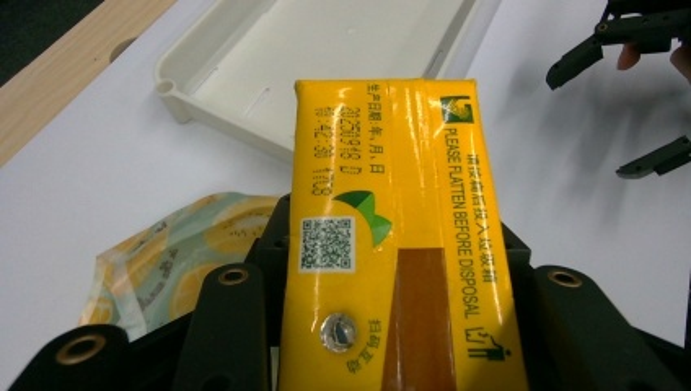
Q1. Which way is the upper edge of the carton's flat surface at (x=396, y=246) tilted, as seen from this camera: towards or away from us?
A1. Away

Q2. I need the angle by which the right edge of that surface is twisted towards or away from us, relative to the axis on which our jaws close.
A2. 0 degrees

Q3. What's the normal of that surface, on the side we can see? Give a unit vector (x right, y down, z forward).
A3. [0.00, -0.35, -0.94]

